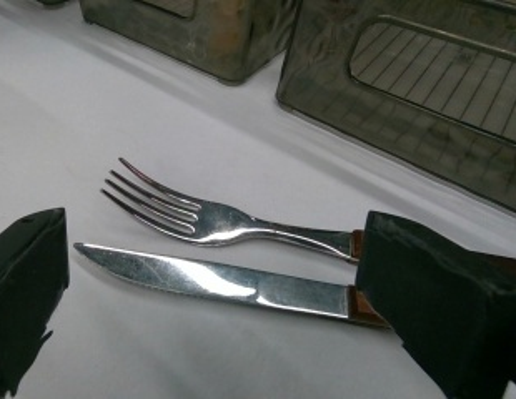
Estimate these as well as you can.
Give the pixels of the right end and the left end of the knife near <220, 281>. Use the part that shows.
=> <389, 311> and <71, 255>
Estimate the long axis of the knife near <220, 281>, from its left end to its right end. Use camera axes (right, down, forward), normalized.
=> [0.99, 0.14, 0.06]
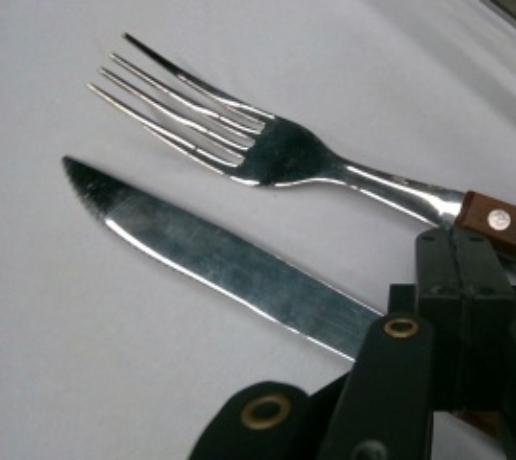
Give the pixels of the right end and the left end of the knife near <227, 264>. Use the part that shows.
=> <366, 338> and <52, 172>
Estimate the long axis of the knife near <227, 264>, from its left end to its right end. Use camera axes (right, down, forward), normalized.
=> [0.79, 0.42, -0.44]
